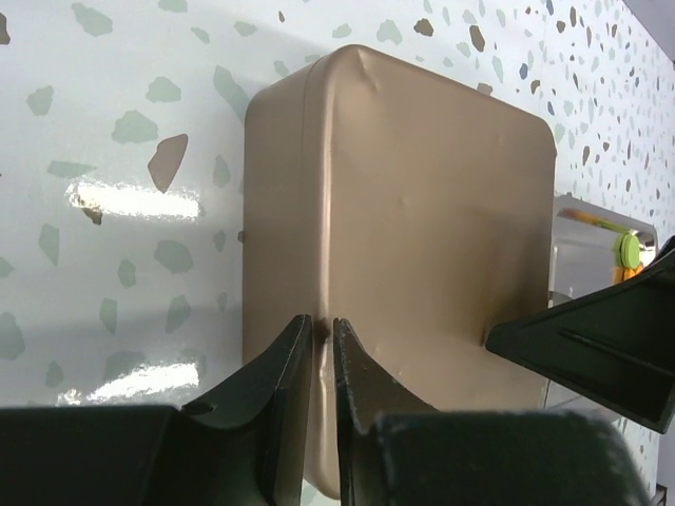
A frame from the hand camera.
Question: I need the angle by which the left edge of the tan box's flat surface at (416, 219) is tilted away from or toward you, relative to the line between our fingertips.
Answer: Toward me by 37 degrees

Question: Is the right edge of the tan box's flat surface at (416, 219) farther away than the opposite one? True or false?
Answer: True

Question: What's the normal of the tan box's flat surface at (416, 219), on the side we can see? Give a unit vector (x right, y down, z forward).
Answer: (0.60, 0.05, -0.80)

